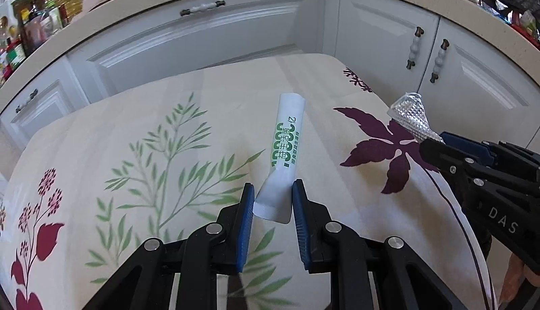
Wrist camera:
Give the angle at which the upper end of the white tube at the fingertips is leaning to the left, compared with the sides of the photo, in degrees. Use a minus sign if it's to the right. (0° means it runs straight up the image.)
-9

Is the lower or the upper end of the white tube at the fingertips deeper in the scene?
The upper end.

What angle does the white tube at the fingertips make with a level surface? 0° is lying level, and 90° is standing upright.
12 degrees.

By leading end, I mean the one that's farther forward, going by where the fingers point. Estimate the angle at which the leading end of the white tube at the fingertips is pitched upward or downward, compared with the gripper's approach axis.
Upward by 44 degrees.

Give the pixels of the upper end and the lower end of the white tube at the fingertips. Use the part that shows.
[292, 92] and [272, 221]

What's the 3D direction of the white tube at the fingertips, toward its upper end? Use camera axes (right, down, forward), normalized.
(0.17, -0.89, 0.43)

